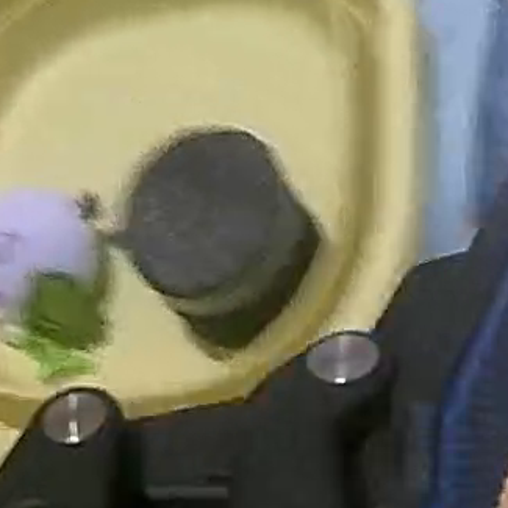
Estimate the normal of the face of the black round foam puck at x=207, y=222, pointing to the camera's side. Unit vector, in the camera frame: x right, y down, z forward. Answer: (-0.36, -0.44, -0.82)
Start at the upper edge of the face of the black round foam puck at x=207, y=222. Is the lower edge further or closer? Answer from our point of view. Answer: Closer.
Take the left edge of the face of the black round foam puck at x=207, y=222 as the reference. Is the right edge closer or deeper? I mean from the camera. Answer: Closer.
